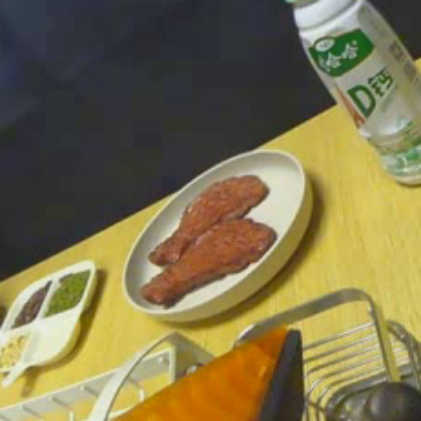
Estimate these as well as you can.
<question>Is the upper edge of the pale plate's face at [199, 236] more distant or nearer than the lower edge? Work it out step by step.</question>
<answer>Normal (right, down, forward): (-0.60, -0.66, -0.45)
Result: more distant</answer>
